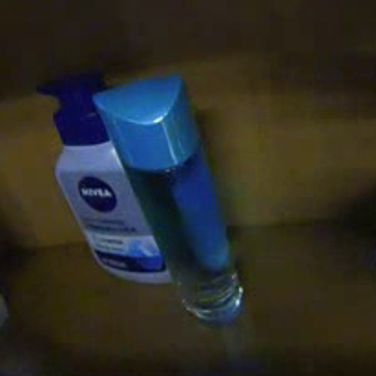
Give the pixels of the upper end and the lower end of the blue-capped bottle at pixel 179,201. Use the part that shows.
134,81 and 228,321
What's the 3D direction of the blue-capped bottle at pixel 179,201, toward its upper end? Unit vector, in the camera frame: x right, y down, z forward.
[-0.26, -0.80, -0.54]
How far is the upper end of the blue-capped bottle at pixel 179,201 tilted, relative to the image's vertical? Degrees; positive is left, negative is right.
21
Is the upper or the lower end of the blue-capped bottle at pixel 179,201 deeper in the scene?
the lower end
